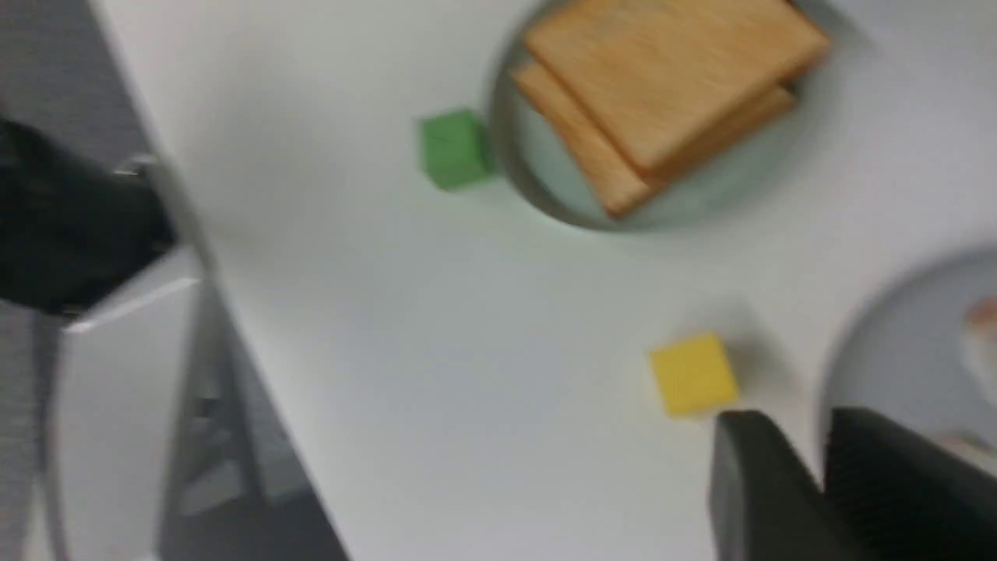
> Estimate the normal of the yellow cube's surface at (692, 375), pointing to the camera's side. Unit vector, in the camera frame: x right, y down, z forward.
[-0.29, -0.25, -0.92]
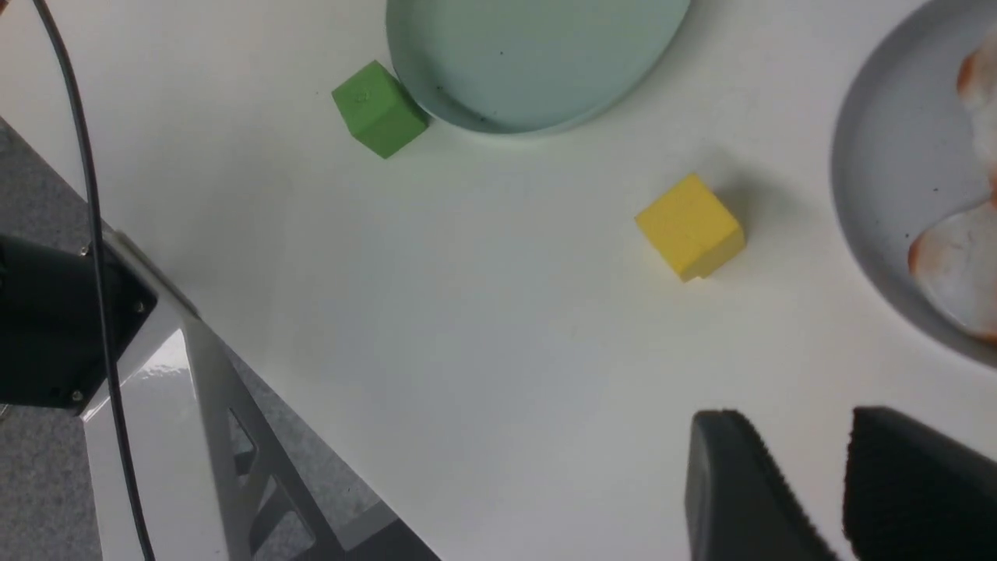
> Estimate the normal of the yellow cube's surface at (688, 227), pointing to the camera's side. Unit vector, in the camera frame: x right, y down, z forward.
[-0.40, -0.19, -0.90]
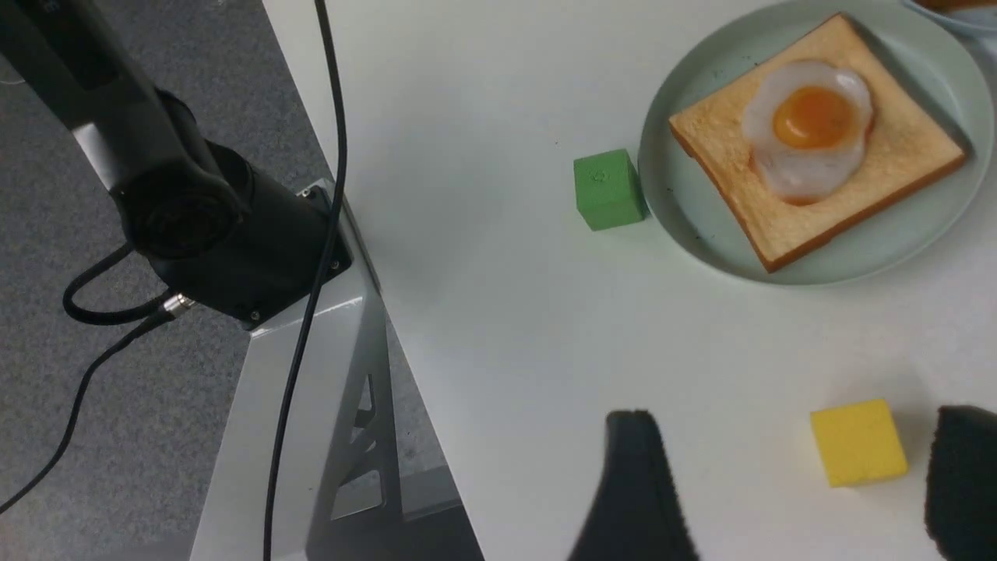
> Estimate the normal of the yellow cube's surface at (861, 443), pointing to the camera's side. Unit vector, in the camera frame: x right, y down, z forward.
[-0.42, -0.32, -0.85]
